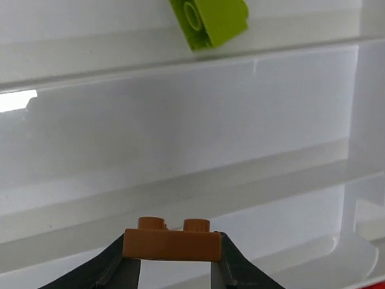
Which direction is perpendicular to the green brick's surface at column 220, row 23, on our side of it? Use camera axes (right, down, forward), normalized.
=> [0.34, 0.19, -0.92]
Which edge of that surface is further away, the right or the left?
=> the right edge
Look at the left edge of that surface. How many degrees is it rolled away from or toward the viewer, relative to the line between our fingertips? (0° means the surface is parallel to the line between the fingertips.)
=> 19 degrees toward the viewer
